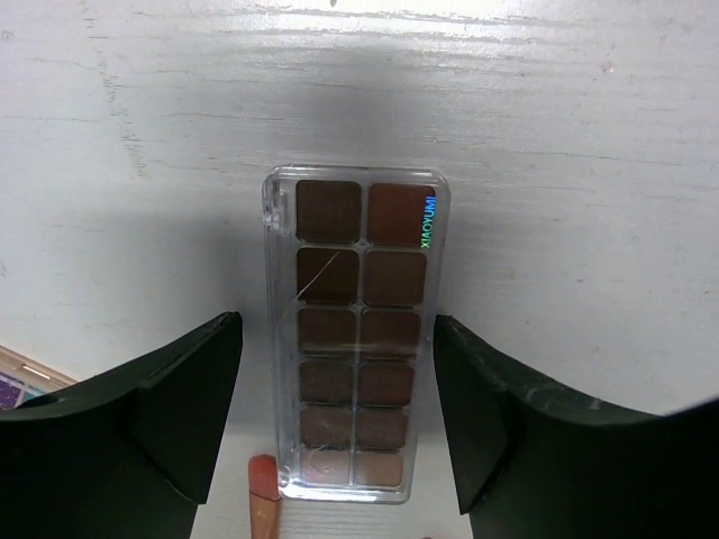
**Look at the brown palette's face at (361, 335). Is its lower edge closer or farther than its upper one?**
Farther

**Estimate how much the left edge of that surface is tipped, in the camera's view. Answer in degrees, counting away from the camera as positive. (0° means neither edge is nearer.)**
1

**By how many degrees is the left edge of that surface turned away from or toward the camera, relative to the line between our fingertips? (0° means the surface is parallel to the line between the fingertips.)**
1° away

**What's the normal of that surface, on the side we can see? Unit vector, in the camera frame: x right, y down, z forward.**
(-0.01, 0.43, -0.90)

